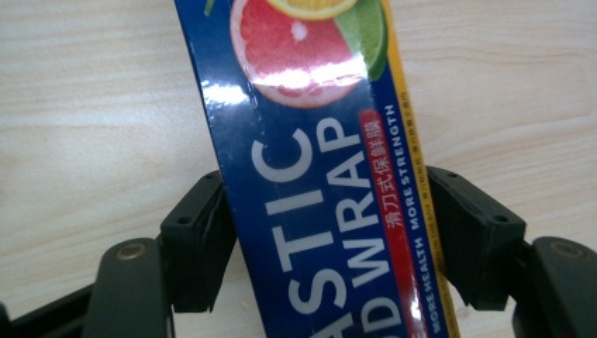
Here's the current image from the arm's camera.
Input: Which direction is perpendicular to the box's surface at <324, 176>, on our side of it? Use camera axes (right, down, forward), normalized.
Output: x=0.02, y=0.04, z=-1.00
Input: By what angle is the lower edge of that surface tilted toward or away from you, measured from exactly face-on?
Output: 4 deg away.
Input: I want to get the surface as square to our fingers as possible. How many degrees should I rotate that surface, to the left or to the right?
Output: Turn it 1 deg left.
